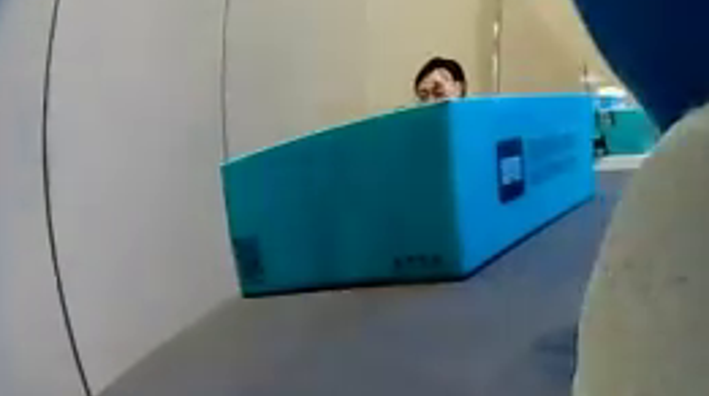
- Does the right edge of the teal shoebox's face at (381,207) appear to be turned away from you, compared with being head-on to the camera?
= no
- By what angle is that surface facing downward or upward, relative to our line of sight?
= downward by 17°
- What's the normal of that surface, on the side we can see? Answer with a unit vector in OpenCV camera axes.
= [-0.62, 0.23, -0.75]
